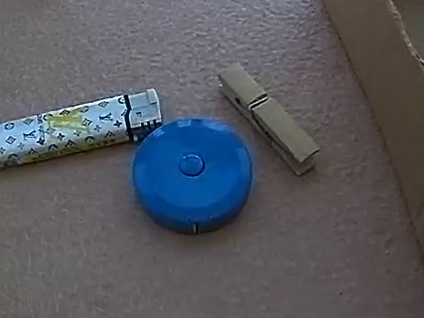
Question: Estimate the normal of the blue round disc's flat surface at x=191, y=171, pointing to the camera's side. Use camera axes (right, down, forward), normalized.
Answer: (0.01, -0.50, -0.86)

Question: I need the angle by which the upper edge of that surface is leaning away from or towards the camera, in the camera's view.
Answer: away from the camera by 29°

